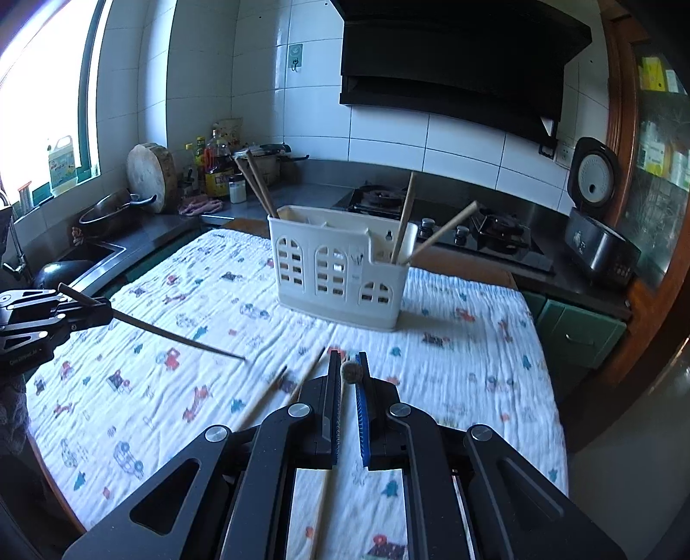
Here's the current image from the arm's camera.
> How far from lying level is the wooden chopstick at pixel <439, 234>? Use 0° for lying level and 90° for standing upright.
53 degrees.
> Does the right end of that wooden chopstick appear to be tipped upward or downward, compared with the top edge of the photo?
Upward.
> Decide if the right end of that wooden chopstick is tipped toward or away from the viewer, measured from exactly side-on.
Toward the viewer.
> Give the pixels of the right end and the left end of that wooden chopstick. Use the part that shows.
<478, 203> and <400, 265>
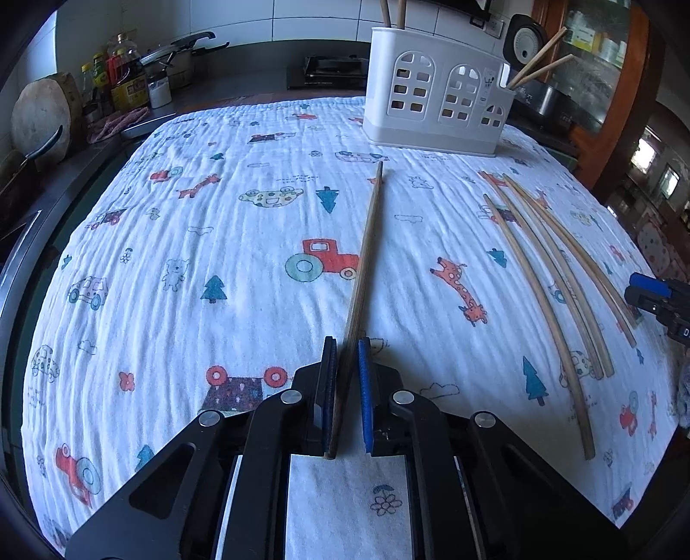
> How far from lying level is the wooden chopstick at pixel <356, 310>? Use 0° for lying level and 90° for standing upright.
1 degree.
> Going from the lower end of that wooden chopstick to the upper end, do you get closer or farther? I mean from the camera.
Farther.
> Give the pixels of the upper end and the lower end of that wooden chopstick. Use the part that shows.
<381, 161> and <329, 458>
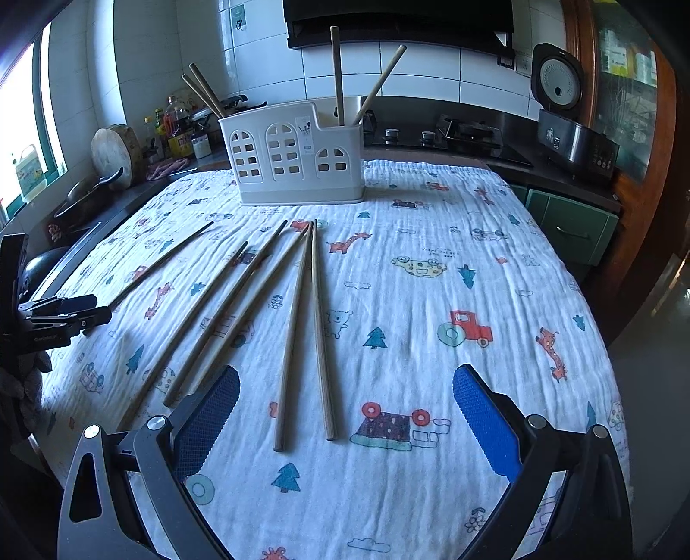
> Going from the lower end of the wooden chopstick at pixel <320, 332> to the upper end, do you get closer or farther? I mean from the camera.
Farther.
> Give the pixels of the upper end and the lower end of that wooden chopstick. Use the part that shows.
<312, 222> and <330, 440>
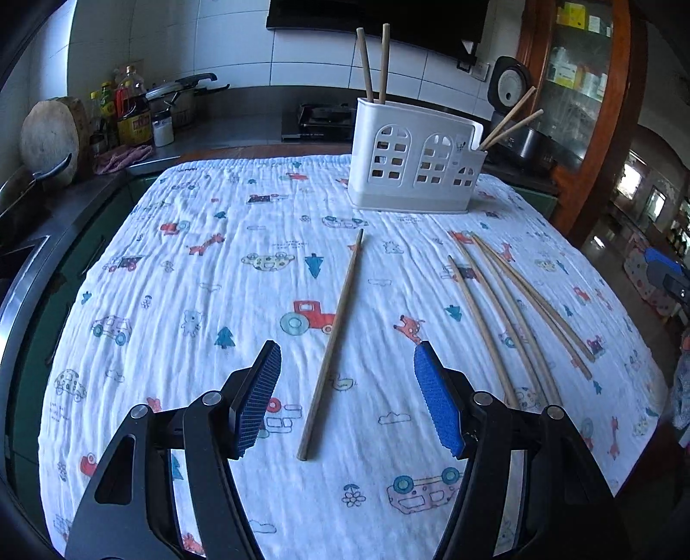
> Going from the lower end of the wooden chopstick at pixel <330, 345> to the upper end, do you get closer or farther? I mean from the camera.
Farther.
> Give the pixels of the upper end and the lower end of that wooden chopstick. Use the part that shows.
<362, 229> and <299, 460>
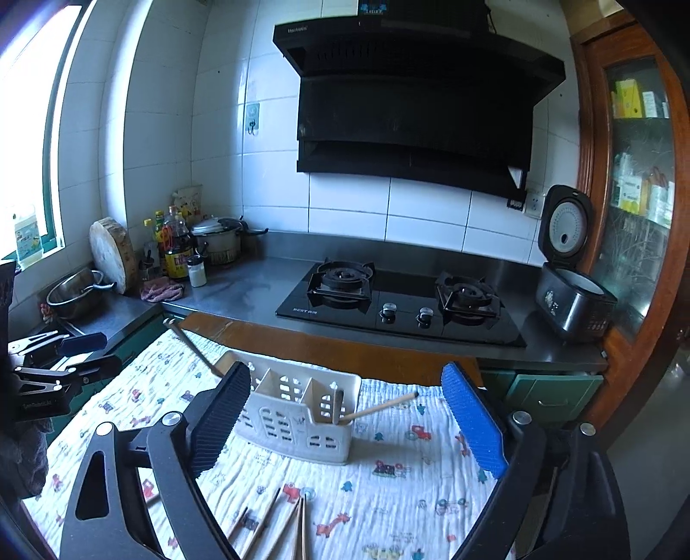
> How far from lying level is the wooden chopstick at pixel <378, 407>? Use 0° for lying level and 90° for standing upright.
53 degrees.
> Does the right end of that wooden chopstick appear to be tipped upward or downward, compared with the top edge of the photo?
Upward.
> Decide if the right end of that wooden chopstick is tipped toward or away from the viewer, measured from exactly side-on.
Toward the viewer.
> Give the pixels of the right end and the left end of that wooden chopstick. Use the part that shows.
<418, 392> and <338, 421>
